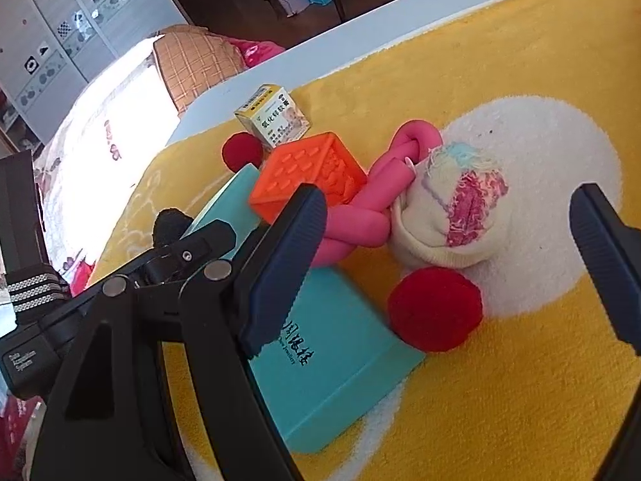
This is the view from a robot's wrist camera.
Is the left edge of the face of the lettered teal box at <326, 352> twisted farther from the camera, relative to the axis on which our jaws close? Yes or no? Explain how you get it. Normal (right, down, forward): [-0.57, -0.51, -0.64]
Line between the fingertips: [0.95, 0.06, -0.30]
Result: Yes.
